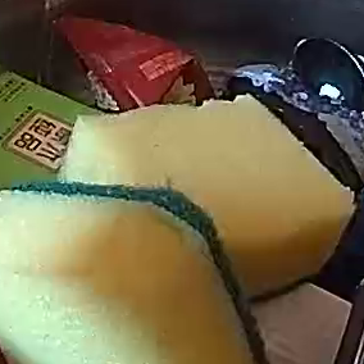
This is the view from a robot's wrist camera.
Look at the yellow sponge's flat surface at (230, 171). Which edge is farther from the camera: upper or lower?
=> upper
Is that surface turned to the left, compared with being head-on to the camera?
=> no
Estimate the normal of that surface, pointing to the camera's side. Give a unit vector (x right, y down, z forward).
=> [0.31, -0.62, -0.72]
